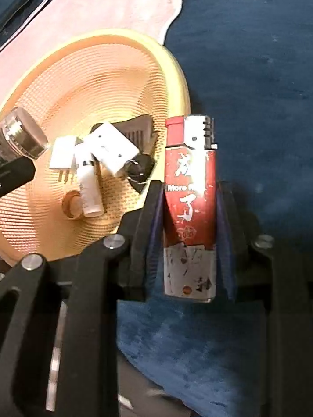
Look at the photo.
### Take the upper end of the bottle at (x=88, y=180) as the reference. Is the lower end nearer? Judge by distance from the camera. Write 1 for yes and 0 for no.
1

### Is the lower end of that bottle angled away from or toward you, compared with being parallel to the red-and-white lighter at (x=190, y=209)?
toward

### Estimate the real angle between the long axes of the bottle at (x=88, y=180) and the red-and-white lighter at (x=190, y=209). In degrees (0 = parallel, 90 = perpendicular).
24 degrees

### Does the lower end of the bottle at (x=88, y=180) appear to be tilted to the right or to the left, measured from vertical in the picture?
right

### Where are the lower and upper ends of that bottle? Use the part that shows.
(x=95, y=217) and (x=82, y=142)

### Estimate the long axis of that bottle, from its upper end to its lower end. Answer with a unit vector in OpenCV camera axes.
[0.28, 0.93, -0.24]

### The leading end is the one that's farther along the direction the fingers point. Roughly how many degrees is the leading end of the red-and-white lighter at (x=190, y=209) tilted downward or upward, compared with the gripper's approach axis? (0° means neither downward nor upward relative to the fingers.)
59 degrees up

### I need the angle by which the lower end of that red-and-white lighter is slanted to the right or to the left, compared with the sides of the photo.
1 degree left

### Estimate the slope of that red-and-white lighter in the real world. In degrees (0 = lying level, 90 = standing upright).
11 degrees

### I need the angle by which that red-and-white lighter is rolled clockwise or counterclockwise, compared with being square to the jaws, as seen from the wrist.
1 degree CW

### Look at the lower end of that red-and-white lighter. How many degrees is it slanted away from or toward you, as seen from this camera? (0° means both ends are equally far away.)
1 degree away

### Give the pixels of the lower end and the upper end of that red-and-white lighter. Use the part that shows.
(x=188, y=301) and (x=192, y=115)

